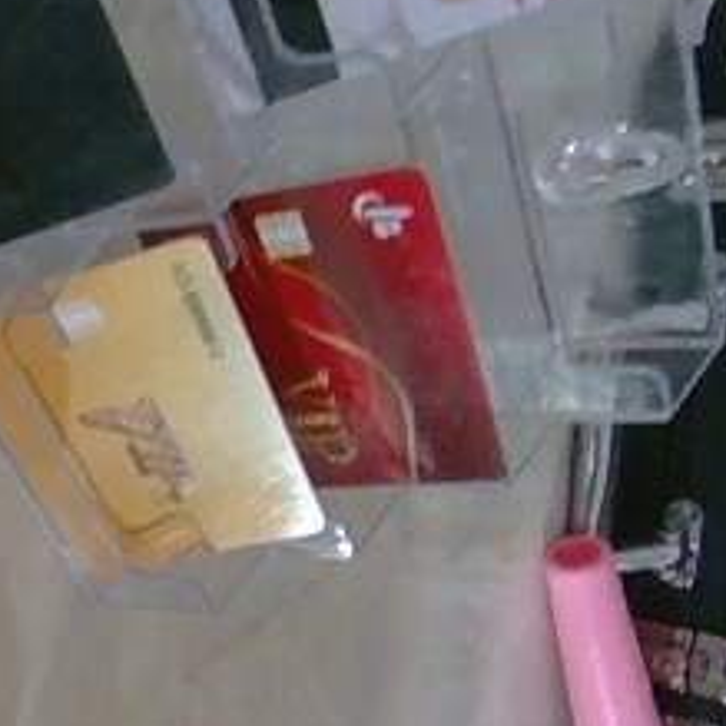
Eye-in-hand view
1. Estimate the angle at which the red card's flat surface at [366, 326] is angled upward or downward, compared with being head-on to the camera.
Down by 45°.
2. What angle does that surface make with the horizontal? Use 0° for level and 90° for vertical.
74°.
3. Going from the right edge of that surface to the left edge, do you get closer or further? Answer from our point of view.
Further.
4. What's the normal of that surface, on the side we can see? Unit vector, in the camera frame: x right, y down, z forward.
[-0.14, 0.71, -0.69]
